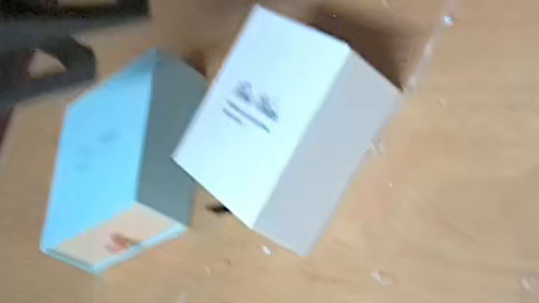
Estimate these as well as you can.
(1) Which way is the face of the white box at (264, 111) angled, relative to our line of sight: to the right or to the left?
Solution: to the left
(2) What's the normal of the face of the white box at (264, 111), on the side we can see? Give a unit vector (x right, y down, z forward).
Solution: [-0.70, -0.37, -0.61]
